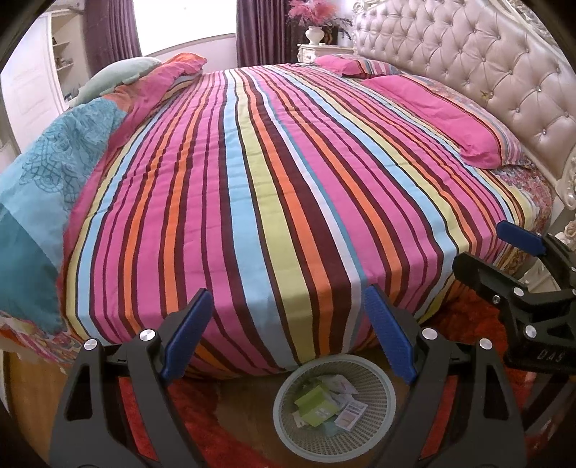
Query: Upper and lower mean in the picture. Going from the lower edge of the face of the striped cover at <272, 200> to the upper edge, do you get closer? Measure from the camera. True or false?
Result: false
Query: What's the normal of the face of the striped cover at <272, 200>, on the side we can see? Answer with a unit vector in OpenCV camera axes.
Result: x=0.00, y=-0.61, z=-0.79
